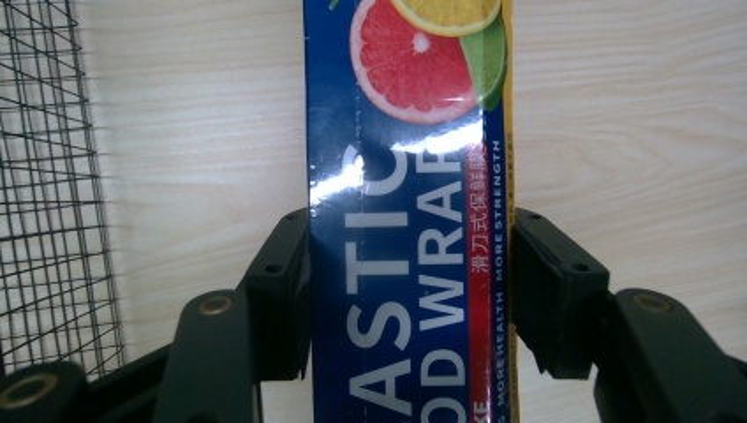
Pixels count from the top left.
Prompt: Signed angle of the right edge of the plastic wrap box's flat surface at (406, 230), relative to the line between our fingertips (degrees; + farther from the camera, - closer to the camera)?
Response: -1

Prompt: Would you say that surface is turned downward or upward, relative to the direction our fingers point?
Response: Up

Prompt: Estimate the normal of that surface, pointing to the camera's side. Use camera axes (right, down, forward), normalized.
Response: x=-0.02, y=-0.02, z=-1.00

